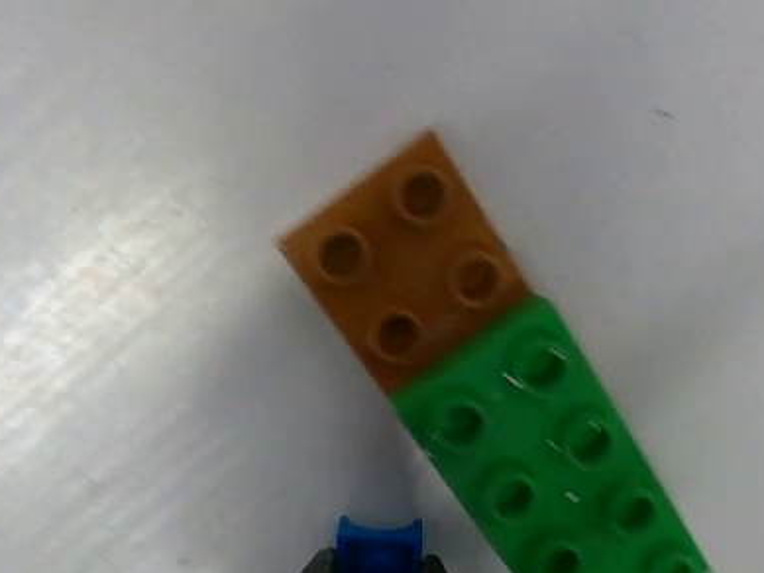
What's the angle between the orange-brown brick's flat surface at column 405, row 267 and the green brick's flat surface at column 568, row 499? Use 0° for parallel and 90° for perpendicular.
6°
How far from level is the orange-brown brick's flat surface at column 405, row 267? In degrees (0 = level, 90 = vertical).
8°
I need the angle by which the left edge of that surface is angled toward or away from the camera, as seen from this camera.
toward the camera by 3°
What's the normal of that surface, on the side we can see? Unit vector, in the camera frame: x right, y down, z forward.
(0.02, 0.01, -1.00)
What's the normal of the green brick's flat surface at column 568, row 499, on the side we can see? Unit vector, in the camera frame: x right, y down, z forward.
(0.10, 0.08, -0.99)
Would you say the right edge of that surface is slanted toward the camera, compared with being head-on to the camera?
no
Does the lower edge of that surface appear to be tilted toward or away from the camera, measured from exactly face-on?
away from the camera
